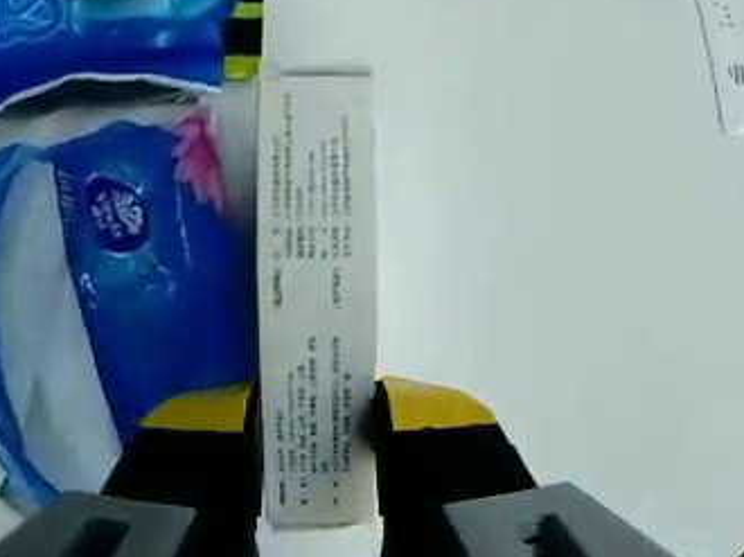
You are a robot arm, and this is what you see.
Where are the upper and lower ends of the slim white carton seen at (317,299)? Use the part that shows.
(321,65) and (312,530)
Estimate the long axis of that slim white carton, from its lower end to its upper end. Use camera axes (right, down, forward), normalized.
x=0.02, y=-1.00, z=-0.09
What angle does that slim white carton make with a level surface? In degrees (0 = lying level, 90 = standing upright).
3 deg
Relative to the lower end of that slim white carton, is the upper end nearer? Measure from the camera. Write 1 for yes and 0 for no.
1
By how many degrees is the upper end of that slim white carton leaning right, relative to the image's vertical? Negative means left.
1
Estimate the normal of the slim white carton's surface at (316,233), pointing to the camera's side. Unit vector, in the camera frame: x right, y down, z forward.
x=0.15, y=0.11, z=-0.98
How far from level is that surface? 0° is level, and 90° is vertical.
7 deg
